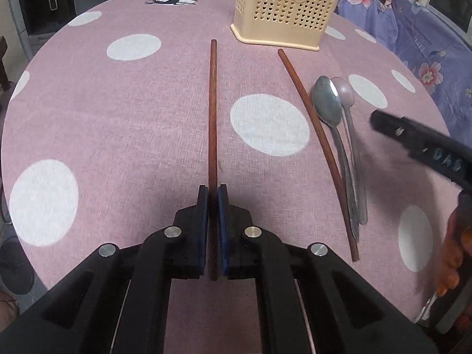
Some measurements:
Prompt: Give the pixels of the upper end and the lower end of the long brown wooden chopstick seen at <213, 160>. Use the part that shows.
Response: <213, 39> and <213, 280>

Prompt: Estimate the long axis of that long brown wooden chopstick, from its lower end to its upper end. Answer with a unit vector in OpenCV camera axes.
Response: (-0.06, -0.89, 0.45)

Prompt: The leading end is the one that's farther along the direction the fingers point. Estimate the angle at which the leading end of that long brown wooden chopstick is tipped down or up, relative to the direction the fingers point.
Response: up by 37°

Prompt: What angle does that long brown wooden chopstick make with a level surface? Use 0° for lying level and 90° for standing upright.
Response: 0°

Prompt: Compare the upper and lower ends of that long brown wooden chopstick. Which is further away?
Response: upper

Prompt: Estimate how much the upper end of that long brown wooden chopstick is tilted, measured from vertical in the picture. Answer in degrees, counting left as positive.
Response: 0

